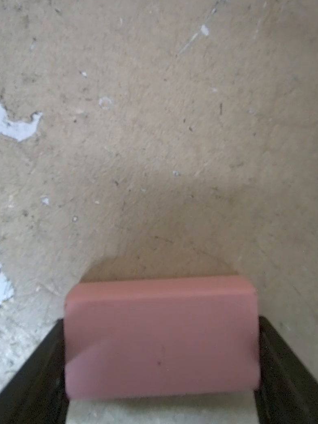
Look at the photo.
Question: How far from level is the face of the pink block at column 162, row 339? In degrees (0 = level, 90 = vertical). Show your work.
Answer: Normal (right, down, forward): [0.00, 0.01, -1.00]
Up: [0.02, 0.09, -1.00]
Result: 4 degrees.

